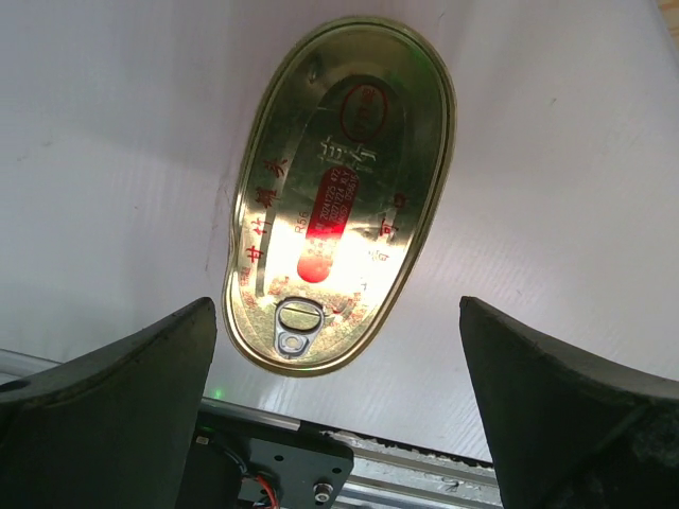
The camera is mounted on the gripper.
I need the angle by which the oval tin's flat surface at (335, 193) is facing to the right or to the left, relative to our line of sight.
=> To the right by 1 degree.
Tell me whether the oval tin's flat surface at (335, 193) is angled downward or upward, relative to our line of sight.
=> Downward.
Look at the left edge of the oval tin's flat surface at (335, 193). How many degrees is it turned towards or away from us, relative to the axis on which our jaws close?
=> Towards us by 2 degrees.
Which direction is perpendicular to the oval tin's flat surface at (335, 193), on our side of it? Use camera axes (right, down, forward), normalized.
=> x=0.03, y=0.47, z=-0.88
